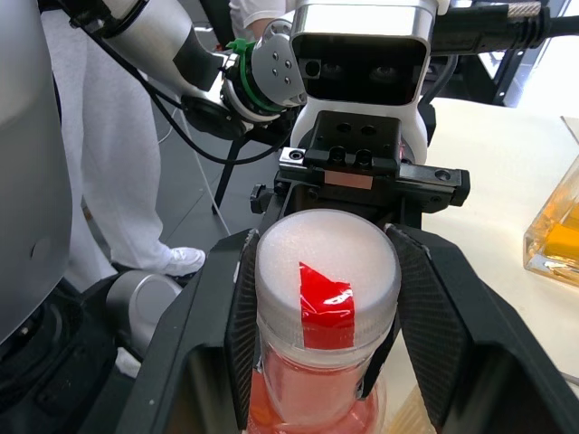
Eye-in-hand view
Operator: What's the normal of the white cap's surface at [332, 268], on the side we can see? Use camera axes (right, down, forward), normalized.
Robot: x=0.00, y=-0.78, z=-0.63
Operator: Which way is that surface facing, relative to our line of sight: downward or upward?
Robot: Up.
